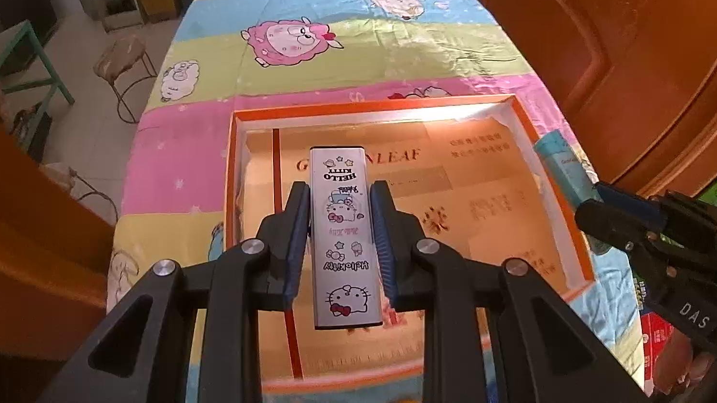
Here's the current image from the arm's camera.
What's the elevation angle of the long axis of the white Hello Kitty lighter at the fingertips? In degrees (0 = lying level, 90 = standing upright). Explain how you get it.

Ends: lower <351, 329>; upper <333, 145>
Axis, upper to lower (right, down, forward): x=0.12, y=0.94, z=-0.32
Up: x=0.11, y=-0.41, z=-0.91
Result: 5 degrees

